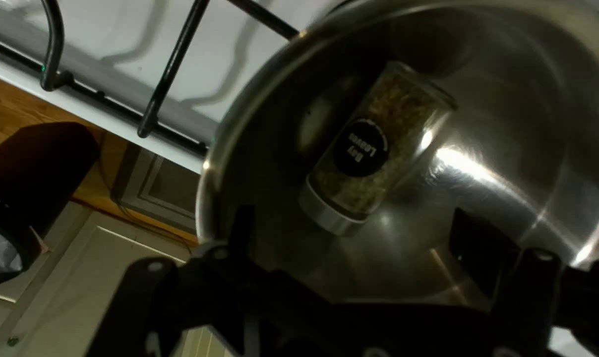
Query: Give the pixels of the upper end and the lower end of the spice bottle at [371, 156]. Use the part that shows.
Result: [431, 82] and [316, 224]
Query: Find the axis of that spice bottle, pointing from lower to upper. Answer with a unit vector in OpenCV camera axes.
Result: x=0.57, y=-0.77, z=-0.29
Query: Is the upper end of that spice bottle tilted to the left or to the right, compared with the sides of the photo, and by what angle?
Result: 39° right.
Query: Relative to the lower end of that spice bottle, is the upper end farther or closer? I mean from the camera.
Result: Closer.
